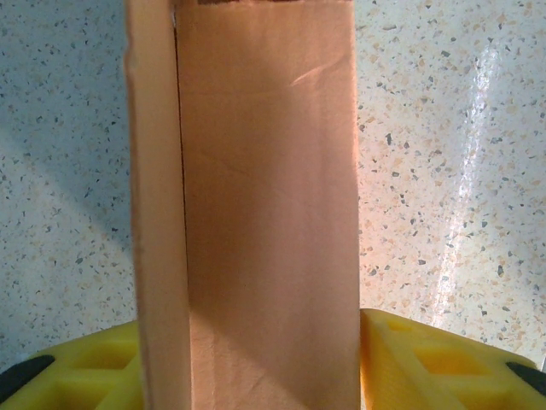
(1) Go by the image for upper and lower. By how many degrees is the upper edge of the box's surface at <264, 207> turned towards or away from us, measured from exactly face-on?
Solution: Towards by 3°.
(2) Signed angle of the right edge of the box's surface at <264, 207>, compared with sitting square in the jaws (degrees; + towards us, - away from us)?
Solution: -1
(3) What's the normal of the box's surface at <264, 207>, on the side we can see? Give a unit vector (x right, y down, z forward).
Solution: (0.00, 0.05, -1.00)
